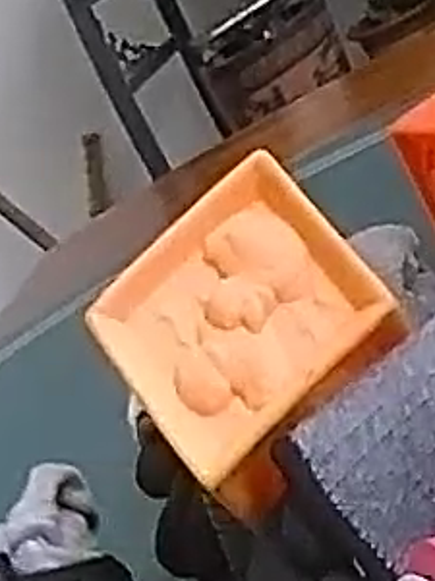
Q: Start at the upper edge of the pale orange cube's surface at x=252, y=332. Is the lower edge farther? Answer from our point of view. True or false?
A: False
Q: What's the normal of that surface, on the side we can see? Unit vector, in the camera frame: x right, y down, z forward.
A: (-0.33, -0.44, -0.83)
